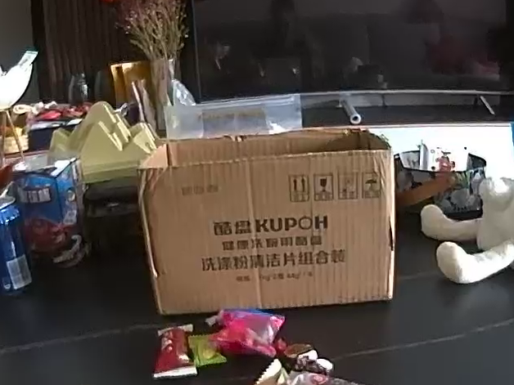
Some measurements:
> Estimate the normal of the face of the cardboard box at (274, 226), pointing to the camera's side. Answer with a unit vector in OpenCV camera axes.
x=-0.03, y=0.28, z=-0.96
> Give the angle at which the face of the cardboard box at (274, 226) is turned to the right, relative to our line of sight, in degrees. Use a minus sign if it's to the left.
0
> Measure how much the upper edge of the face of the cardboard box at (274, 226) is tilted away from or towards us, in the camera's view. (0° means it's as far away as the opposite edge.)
Towards us by 20°
